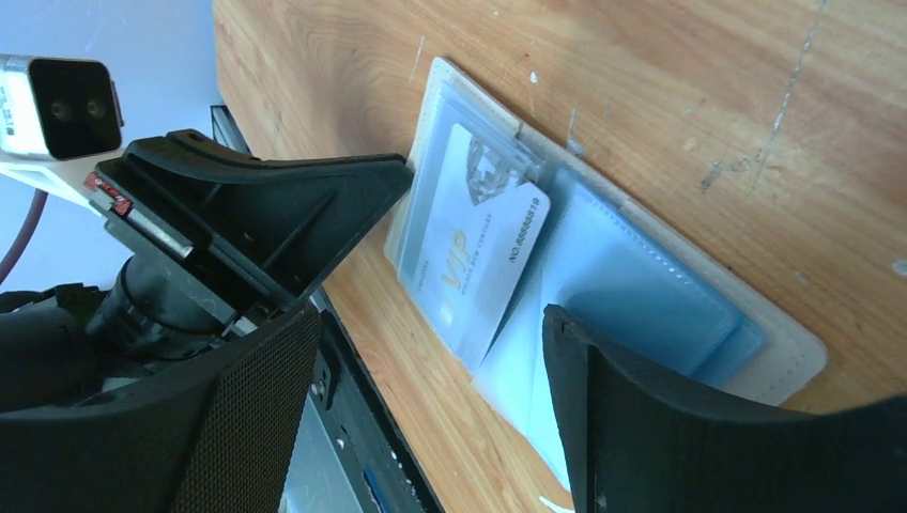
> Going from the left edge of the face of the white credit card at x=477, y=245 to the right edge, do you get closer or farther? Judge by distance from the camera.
closer
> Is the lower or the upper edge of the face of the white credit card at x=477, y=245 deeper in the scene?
lower
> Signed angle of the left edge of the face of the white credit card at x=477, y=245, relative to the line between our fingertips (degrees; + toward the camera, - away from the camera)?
-55
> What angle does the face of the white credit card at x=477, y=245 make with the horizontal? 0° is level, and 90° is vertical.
2°
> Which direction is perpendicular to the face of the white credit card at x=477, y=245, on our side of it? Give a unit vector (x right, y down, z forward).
[-0.82, 0.18, -0.54]
